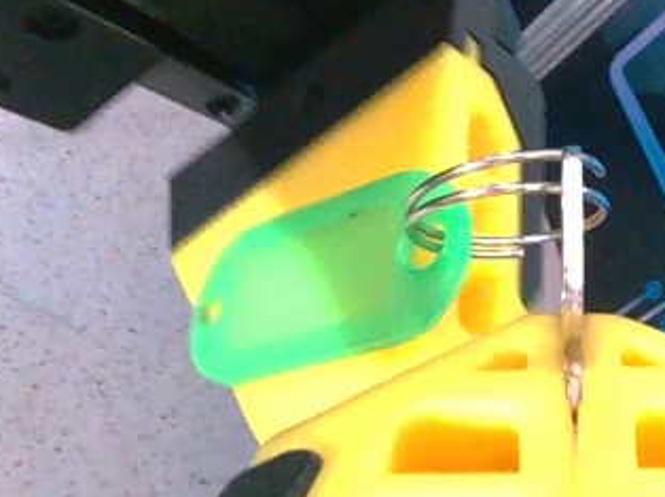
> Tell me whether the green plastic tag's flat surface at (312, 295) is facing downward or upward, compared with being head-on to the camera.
up
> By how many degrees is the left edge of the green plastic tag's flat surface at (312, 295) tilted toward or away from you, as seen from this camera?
away by 47°
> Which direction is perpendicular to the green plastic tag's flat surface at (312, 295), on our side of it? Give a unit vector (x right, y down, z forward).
(-0.69, -0.31, -0.65)
